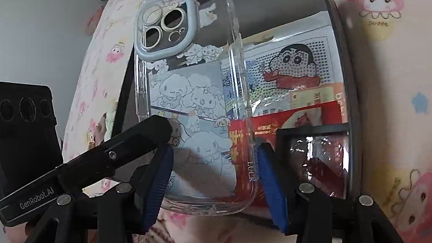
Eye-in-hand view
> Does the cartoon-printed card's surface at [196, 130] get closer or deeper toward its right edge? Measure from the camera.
closer
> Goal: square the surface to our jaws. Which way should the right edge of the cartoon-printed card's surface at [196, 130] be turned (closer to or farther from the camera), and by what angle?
turn it 15 deg farther from the camera
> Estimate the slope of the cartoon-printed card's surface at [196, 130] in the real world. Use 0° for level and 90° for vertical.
29 deg
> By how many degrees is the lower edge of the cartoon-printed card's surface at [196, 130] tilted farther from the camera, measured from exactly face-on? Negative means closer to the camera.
3
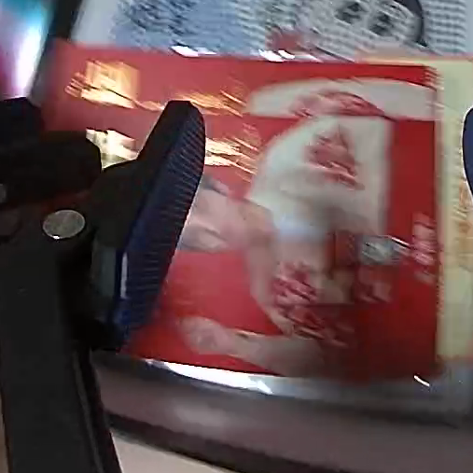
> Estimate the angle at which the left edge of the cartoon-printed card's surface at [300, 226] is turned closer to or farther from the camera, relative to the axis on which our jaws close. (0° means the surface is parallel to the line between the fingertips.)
4 deg farther from the camera
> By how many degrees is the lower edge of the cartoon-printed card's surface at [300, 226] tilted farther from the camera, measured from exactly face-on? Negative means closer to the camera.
-4
